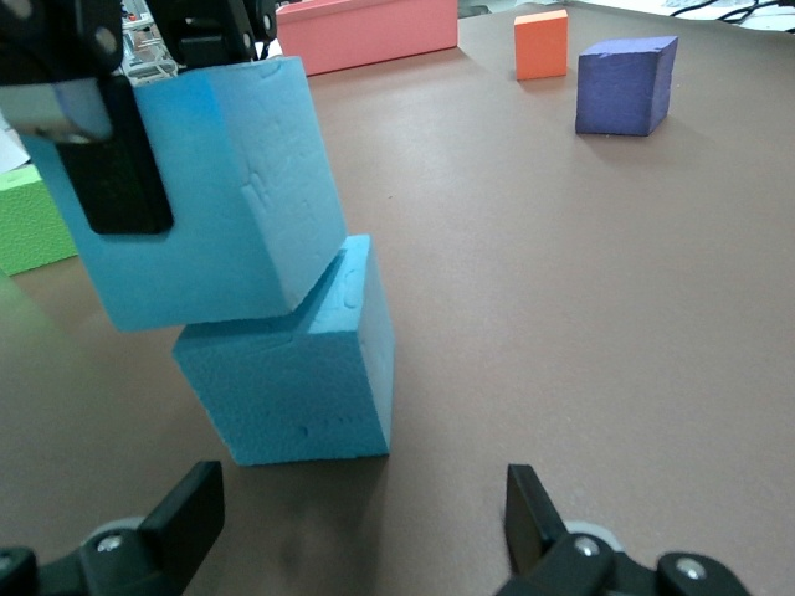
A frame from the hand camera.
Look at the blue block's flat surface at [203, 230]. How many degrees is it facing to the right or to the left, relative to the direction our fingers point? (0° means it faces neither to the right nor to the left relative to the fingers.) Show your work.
Normal (right, down, forward): x=-0.05, y=0.52, z=-0.85
Fingers: x=0.00, y=-0.11, z=0.99
Result: 4° to the left

